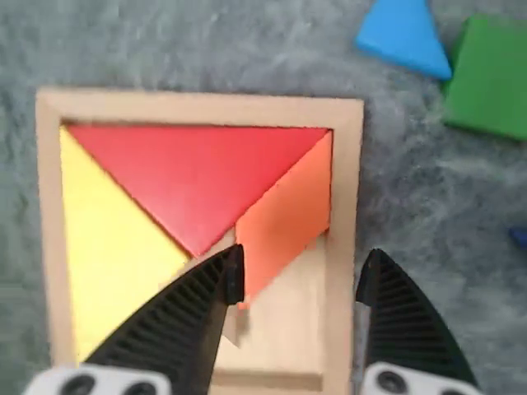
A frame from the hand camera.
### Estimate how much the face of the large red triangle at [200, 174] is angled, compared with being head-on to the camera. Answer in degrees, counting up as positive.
-3

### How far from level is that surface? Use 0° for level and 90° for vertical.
2 deg

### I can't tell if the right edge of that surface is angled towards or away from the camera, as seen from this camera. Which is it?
towards the camera

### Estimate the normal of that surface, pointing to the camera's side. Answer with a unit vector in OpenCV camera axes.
[-0.10, 0.11, -0.99]

